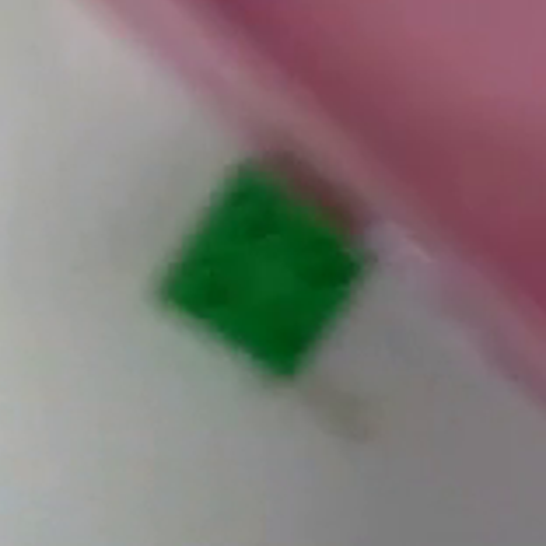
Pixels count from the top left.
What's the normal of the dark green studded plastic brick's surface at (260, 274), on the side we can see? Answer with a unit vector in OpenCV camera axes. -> [0.12, 0.12, -0.99]
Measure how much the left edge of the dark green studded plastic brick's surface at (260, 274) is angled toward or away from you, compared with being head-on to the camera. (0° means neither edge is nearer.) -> 7 degrees toward me.
